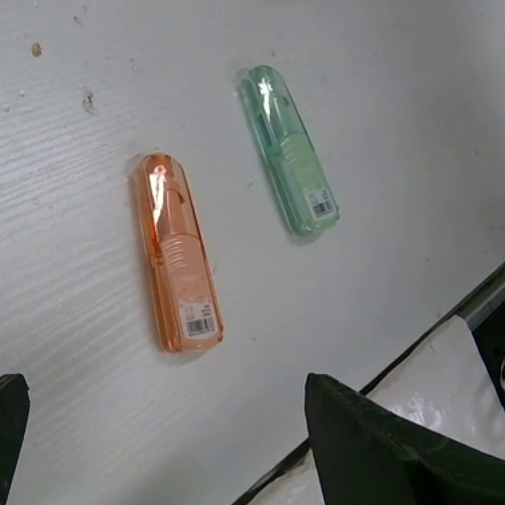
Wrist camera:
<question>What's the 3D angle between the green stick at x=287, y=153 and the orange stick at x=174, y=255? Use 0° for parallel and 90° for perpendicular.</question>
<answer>12°</answer>
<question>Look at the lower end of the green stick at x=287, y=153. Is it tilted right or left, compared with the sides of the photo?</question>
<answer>right</answer>
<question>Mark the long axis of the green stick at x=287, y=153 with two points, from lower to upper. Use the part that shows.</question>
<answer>x=322, y=233 and x=251, y=67</answer>
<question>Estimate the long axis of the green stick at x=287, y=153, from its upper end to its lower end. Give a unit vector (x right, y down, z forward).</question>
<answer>[0.40, 0.92, -0.05]</answer>
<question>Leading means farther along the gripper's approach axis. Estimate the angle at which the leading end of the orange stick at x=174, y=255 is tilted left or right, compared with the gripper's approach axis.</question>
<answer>left by 14°</answer>
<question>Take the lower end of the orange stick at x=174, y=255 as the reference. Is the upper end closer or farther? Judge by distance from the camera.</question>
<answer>farther</answer>
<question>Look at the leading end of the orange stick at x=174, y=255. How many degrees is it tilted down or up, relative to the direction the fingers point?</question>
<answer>up by 36°</answer>
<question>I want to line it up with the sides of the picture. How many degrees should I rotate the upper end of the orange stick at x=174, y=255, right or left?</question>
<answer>turn it right by 12°</answer>
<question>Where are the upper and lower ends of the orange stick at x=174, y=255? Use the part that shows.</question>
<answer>x=153, y=153 and x=195, y=353</answer>
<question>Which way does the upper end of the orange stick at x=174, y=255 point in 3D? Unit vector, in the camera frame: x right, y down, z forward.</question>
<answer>[-0.22, -0.96, 0.16]</answer>
